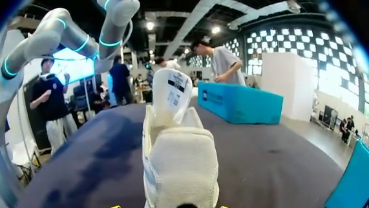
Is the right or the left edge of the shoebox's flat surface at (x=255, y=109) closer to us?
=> Left.
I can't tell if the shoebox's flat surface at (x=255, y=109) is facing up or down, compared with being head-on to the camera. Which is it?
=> Down.
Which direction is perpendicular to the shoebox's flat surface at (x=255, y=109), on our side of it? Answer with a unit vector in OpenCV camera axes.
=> x=0.26, y=0.18, z=-0.95
